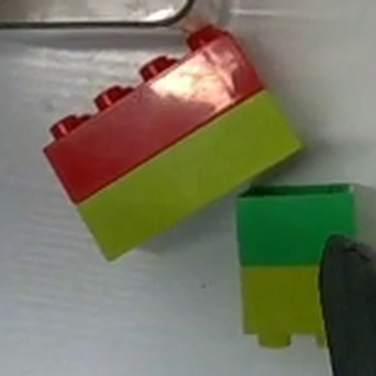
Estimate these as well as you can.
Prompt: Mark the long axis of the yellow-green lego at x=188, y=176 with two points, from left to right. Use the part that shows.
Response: x=91, y=232 and x=286, y=119

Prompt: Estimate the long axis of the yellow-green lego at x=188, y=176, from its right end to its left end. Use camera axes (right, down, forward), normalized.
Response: [-0.85, 0.49, 0.20]

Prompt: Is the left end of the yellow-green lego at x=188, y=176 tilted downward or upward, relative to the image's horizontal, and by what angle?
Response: downward by 30 deg

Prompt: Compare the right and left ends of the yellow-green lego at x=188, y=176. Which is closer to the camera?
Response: the right end

